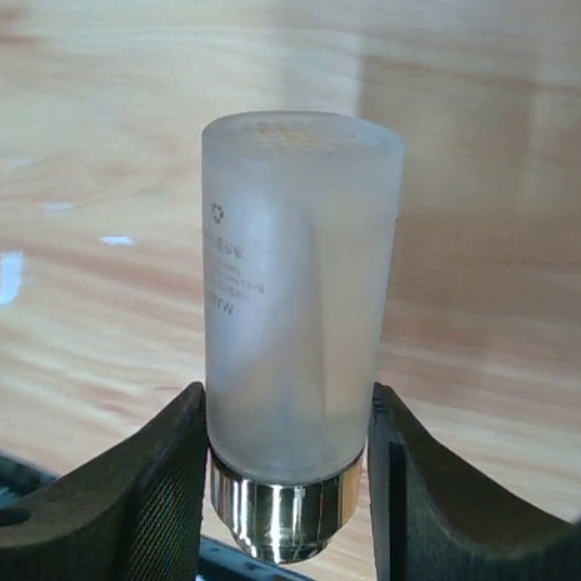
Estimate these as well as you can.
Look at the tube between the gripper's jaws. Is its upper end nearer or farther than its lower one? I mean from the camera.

nearer

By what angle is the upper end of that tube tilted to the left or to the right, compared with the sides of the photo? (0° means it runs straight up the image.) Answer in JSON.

{"direction": "right", "degrees": 2}

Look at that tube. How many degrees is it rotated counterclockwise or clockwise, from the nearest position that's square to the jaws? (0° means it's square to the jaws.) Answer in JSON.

{"direction": "CW", "degrees": 3}

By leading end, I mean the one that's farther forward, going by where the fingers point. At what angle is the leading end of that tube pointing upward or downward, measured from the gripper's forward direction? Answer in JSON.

{"direction": "up", "degrees": 65}

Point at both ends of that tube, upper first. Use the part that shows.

(299, 112) and (282, 562)

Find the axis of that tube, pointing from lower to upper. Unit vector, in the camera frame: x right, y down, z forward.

x=0.03, y=-0.92, z=-0.38

